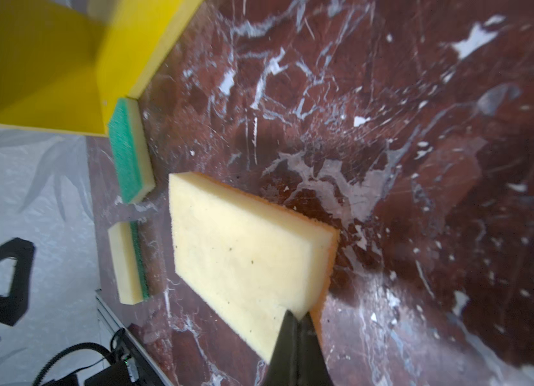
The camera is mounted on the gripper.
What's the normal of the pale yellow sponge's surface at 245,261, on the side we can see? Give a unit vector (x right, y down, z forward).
(-0.70, 0.13, -0.70)

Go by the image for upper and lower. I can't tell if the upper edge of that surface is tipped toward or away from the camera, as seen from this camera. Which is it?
toward

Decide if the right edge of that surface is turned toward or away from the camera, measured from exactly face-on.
toward

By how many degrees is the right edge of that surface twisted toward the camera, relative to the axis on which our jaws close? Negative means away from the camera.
38

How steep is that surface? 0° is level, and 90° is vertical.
3 deg

